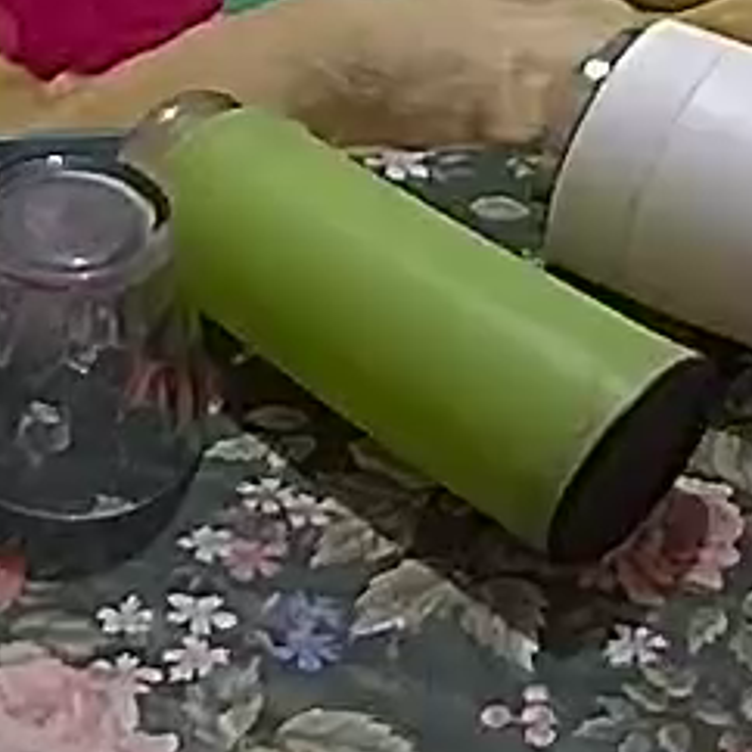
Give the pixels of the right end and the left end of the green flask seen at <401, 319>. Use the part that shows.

<658, 503> and <151, 123>

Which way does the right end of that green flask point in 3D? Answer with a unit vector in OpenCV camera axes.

(0.68, 0.57, -0.46)

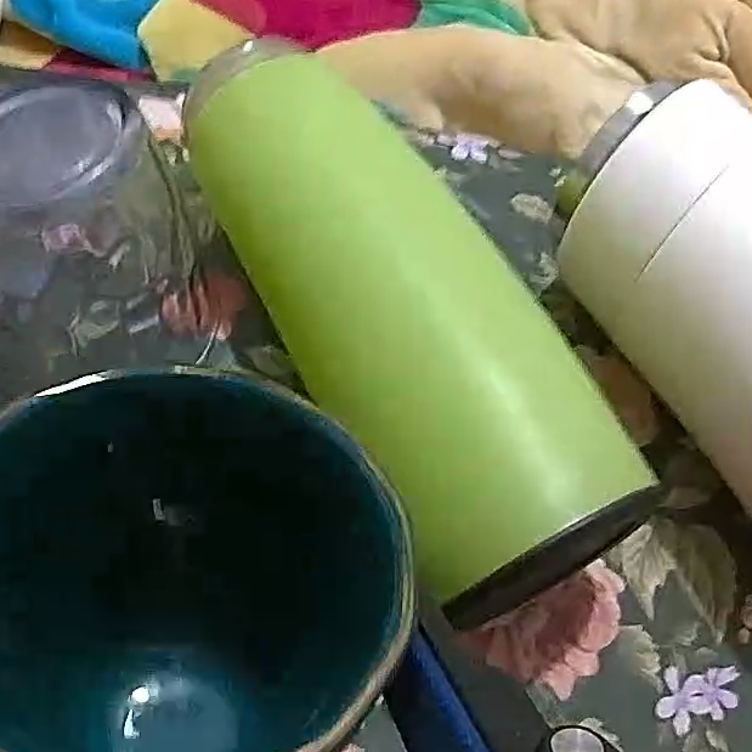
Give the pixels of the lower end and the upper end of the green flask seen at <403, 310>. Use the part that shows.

<570, 574> and <209, 64>

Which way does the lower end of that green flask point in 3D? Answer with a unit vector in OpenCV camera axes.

(0.48, 0.76, -0.44)

